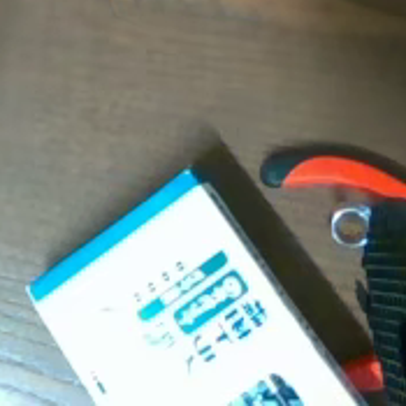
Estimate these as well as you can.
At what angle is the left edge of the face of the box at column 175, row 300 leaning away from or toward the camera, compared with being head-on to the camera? away from the camera by 6°
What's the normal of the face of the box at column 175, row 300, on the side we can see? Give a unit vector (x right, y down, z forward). [-0.07, -0.01, -1.00]
